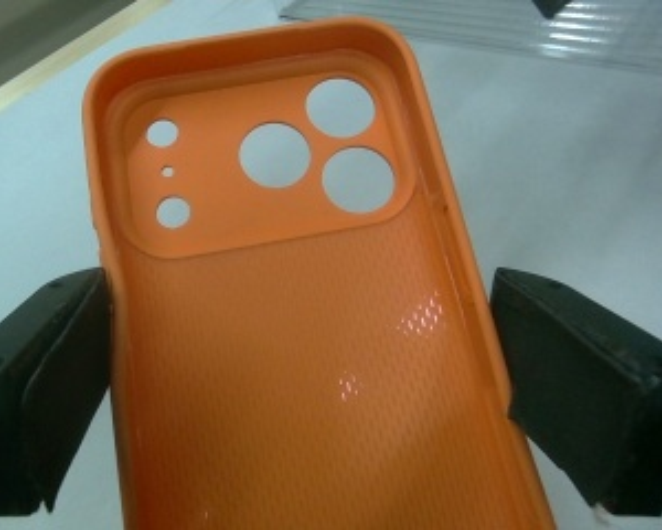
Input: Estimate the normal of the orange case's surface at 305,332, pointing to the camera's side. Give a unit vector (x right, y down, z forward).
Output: x=0.13, y=-0.26, z=-0.96
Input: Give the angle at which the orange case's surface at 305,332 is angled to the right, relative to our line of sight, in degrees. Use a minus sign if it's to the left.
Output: 5
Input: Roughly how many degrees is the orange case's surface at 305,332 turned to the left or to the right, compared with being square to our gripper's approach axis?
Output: 2° to the left.
